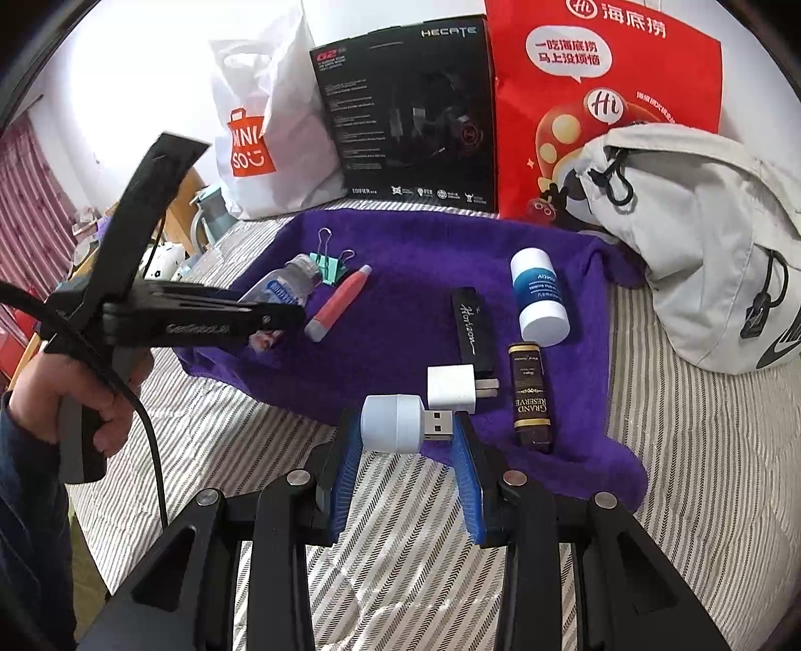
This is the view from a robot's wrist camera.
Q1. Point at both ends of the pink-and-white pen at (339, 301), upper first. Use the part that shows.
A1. (369, 266) and (309, 337)

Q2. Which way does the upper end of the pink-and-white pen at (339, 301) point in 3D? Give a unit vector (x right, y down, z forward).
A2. (0.50, -0.73, 0.46)

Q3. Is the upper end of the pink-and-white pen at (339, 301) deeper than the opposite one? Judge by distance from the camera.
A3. Yes.

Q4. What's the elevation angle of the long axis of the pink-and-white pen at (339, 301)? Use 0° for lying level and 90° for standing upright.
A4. 1 degree.

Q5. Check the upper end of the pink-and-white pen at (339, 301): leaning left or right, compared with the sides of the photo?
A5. Right.

